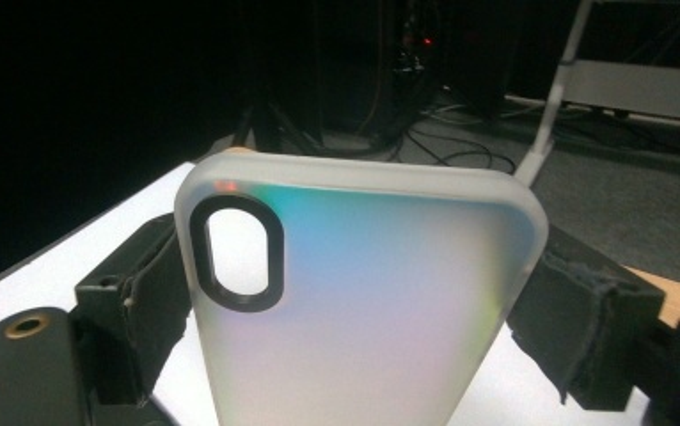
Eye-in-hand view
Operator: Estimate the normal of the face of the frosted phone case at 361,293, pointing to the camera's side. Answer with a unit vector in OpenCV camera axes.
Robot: (0.03, 0.52, -0.86)
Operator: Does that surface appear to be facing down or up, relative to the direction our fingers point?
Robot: down
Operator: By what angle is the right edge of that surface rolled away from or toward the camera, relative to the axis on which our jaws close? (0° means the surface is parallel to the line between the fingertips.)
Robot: toward by 3°
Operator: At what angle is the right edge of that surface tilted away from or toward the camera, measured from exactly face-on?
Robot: away by 5°
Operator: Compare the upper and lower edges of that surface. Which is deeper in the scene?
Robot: lower
